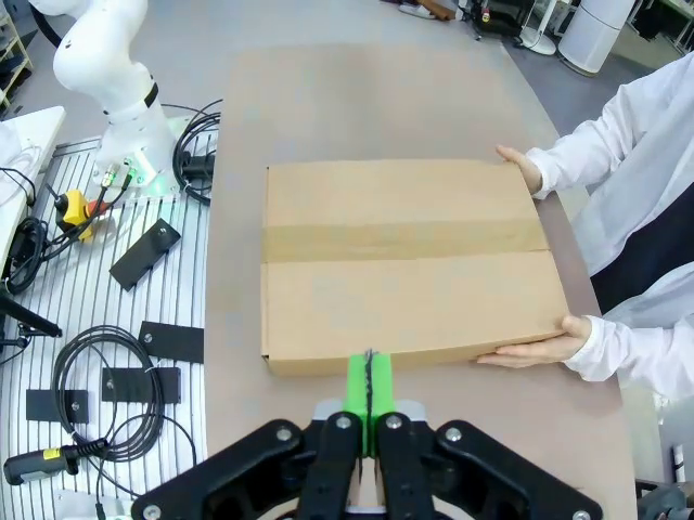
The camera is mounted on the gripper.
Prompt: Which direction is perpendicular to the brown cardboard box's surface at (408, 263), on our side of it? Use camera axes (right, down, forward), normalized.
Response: (0.07, -0.46, -0.88)

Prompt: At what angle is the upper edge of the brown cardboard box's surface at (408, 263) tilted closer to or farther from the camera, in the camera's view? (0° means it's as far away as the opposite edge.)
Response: 28° farther

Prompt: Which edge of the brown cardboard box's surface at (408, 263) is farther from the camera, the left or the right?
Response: Right

